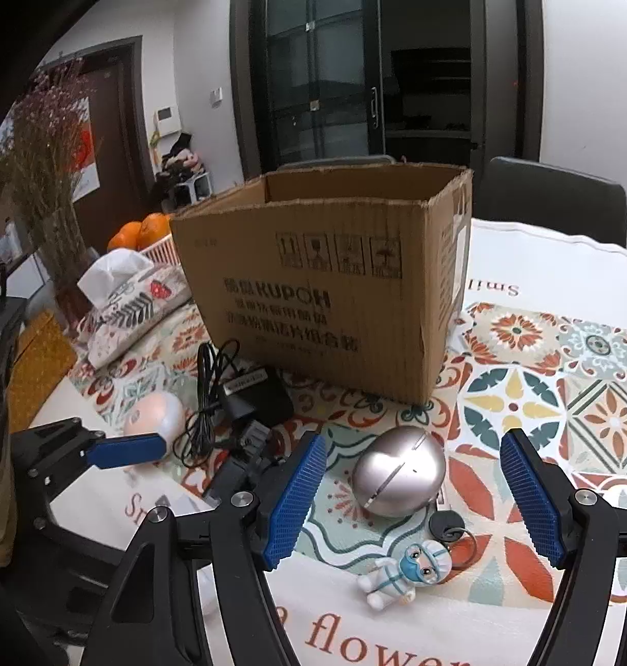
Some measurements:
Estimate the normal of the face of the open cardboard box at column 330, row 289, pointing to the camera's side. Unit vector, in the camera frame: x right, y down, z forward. x=-0.50, y=0.61, z=-0.61
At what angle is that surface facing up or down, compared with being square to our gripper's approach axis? 28 degrees down
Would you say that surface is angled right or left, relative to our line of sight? Left
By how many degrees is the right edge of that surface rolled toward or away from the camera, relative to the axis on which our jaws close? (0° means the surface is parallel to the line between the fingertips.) 17 degrees toward
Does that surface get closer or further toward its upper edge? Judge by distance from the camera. Closer
